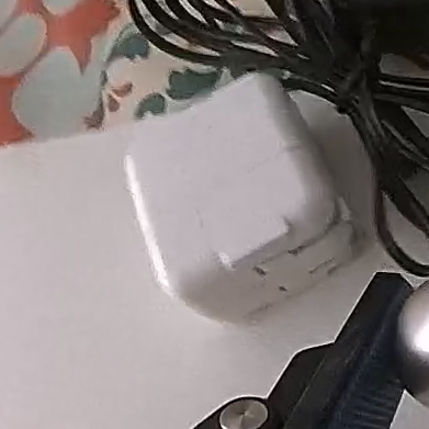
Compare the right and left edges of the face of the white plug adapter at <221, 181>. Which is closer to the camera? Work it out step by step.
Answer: Normal (right, down, forward): x=-0.45, y=-0.36, z=-0.82
Result: Right
